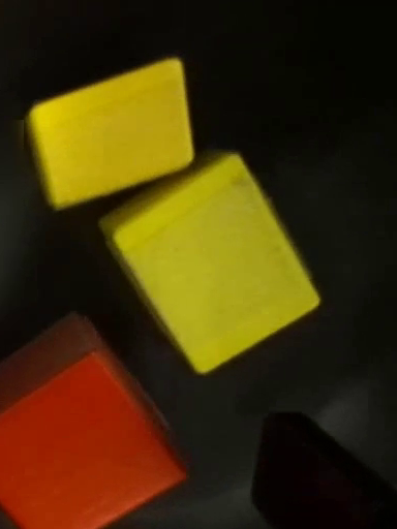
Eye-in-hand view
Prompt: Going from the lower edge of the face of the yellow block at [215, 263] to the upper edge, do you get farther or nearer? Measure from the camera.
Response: nearer

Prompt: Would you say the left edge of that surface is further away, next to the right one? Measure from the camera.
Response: no

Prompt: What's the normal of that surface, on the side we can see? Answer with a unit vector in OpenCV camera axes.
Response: [0.28, 0.24, -0.93]

